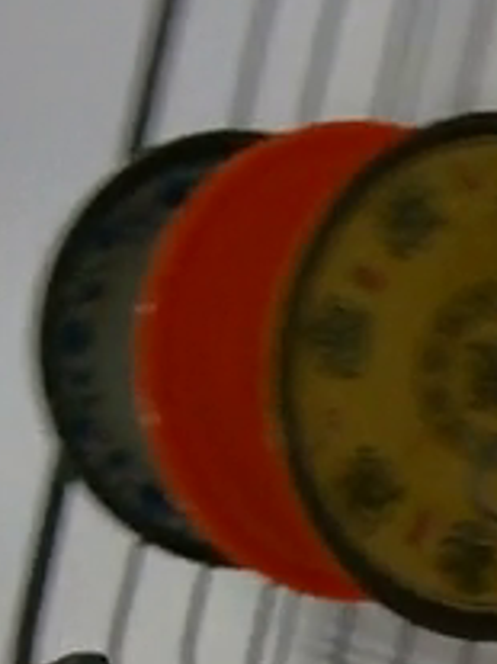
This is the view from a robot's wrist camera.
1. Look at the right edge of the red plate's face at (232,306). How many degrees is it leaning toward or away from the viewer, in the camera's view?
6° away from the viewer
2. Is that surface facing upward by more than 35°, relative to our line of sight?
no
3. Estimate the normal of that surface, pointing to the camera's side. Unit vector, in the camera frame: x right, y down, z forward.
(0.11, -0.22, -0.97)
